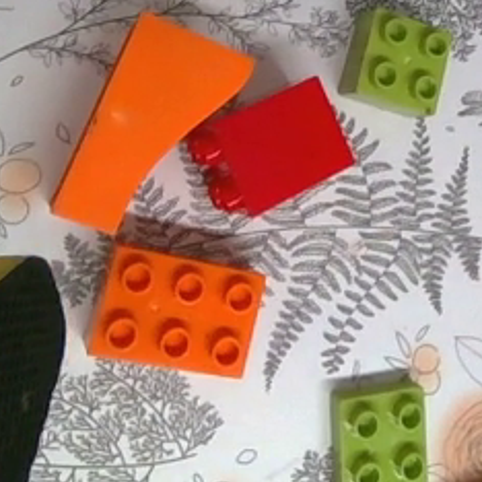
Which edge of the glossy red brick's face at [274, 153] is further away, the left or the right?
right
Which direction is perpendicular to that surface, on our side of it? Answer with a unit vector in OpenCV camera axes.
[0.22, 0.12, -0.97]
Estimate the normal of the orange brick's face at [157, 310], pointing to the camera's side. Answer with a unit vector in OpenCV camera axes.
[0.23, 0.09, -0.97]
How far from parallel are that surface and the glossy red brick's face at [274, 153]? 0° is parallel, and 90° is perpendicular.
2°
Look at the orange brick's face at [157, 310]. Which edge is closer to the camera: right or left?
left
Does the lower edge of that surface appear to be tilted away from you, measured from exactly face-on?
yes
